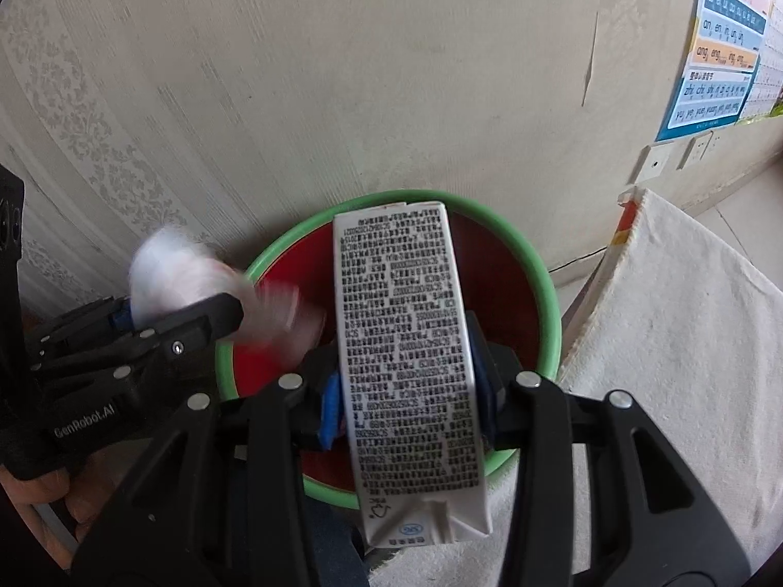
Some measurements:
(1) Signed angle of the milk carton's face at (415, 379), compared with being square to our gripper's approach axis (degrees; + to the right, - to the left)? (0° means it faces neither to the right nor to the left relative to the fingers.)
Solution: -5
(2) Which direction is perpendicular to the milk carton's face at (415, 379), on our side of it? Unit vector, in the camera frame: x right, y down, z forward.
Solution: x=-0.12, y=-0.22, z=-0.97
